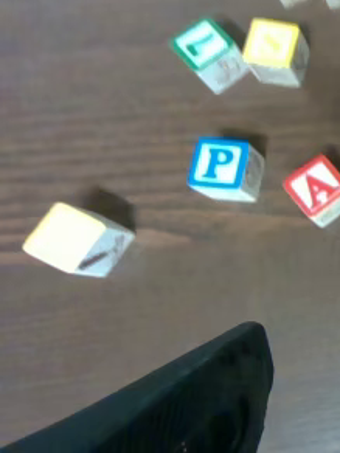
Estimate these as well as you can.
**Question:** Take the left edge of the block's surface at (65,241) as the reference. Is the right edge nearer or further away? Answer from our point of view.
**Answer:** Nearer

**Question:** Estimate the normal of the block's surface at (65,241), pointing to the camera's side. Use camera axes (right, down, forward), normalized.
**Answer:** [-0.43, -0.16, -0.89]

